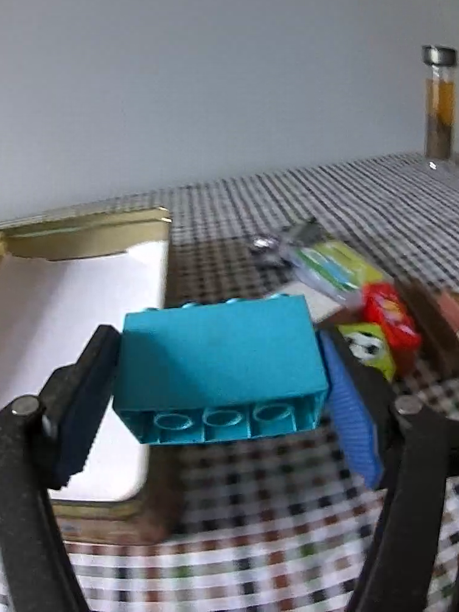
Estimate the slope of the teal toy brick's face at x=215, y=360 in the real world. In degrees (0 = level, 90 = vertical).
16 deg.

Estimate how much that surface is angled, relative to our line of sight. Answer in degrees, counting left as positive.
7

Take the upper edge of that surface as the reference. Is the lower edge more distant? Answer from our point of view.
No.

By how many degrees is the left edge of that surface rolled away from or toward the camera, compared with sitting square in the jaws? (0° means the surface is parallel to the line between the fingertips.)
7 deg away.

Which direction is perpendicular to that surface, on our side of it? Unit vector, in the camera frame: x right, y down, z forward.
[-0.08, -0.60, -0.79]

